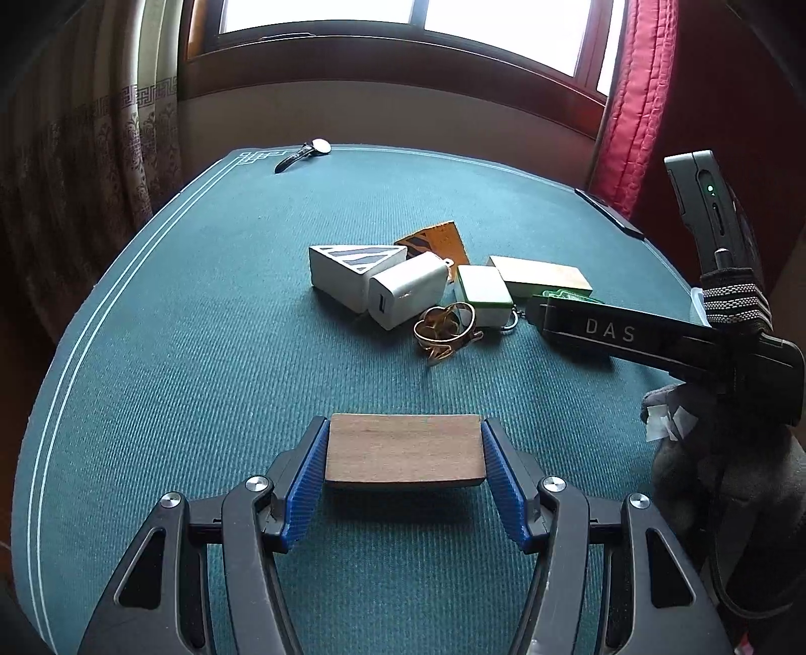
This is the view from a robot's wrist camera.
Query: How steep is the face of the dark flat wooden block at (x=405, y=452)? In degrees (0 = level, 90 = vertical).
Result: 5 degrees
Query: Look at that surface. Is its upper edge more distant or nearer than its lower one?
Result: more distant
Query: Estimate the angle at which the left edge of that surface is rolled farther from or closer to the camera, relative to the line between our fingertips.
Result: 3 degrees closer
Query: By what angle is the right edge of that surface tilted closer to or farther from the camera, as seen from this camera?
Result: 4 degrees farther
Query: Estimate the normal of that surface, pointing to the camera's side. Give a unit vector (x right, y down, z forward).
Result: [0.06, -0.65, -0.76]
